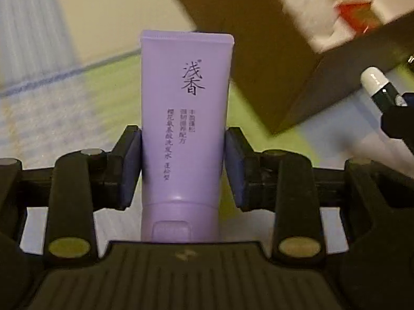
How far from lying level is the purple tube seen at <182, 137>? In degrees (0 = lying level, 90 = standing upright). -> 44 degrees
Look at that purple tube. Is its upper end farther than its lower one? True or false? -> False
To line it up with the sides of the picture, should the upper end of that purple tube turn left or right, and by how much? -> Turn it 1 degree left
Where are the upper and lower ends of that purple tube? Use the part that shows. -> <184, 31> and <180, 243>
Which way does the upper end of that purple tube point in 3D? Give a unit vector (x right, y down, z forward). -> (0.03, -0.94, -0.35)
